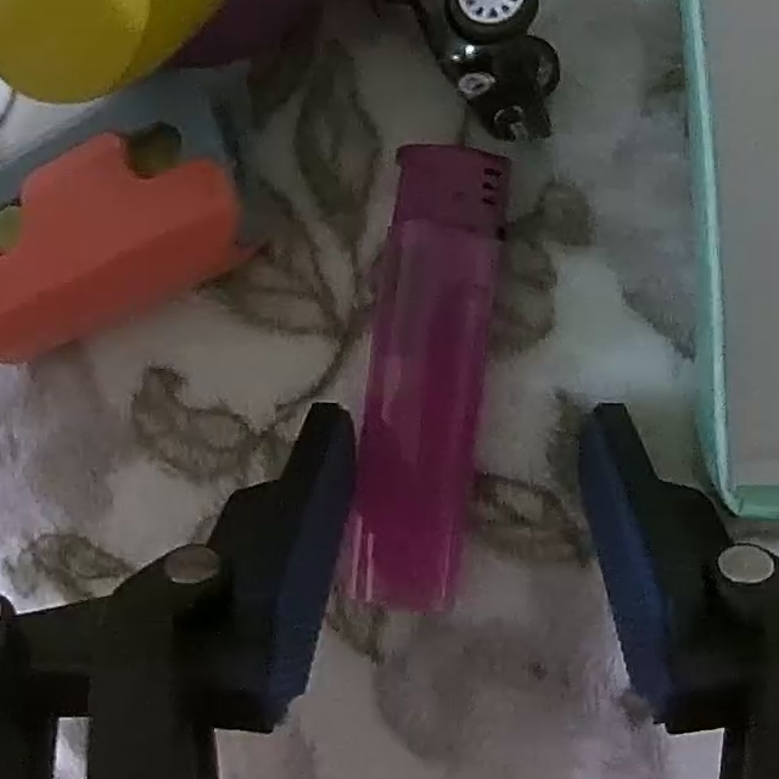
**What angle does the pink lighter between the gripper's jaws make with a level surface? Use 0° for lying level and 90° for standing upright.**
2°

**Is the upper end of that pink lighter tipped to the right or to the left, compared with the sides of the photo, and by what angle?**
8° to the right

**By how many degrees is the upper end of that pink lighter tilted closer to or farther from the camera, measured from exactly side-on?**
0°

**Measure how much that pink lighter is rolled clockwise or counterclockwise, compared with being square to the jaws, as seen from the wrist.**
8° clockwise

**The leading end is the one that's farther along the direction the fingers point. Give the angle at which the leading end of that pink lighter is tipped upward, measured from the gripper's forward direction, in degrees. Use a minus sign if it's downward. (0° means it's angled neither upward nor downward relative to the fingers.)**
64

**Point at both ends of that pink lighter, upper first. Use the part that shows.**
(457, 145) and (394, 608)

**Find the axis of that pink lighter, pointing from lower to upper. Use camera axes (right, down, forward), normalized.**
x=0.14, y=-0.99, z=-0.02

